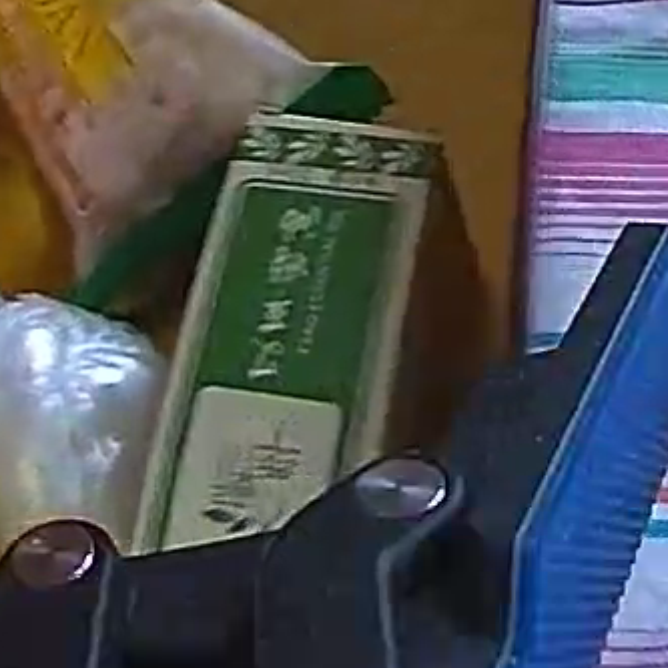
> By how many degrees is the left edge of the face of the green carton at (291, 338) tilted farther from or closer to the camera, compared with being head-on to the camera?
19° farther
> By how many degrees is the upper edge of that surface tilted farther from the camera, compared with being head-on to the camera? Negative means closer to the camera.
28
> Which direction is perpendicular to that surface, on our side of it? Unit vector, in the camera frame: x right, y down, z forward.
[-0.26, -0.46, -0.85]
